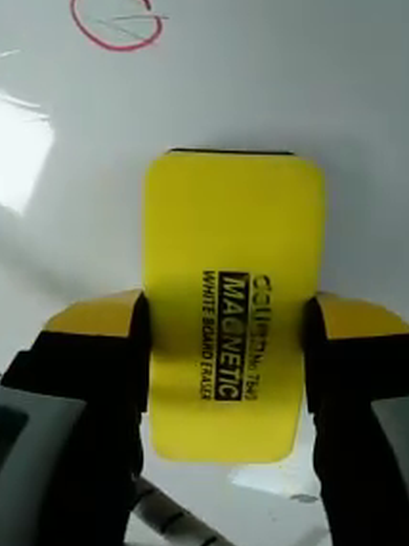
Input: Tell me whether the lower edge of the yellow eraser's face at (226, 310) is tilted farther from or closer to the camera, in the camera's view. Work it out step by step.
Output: Normal (right, down, forward): (-0.05, 0.27, -0.96)
Result: Farther from the camera.
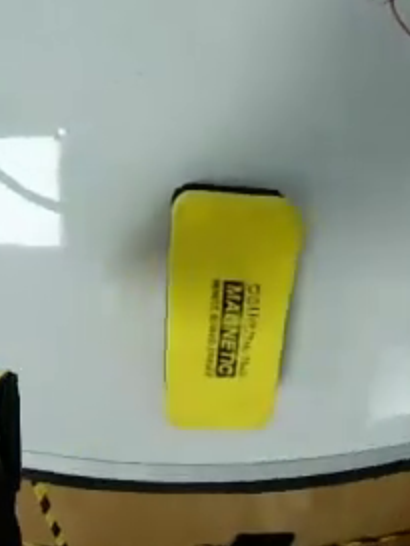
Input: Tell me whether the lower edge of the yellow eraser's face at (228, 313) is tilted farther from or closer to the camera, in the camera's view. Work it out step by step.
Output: Normal (right, down, forward): (0.05, 0.36, -0.93)
Result: Farther from the camera.
